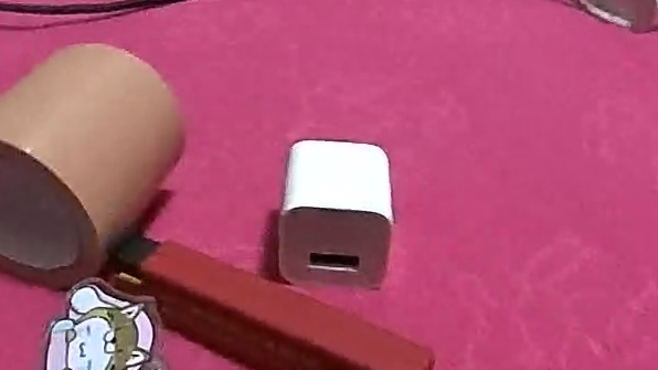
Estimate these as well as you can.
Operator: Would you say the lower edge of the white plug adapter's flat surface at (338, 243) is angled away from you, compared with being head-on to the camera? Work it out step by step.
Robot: Normal (right, down, forward): (-0.02, 0.57, -0.82)
Result: Yes.
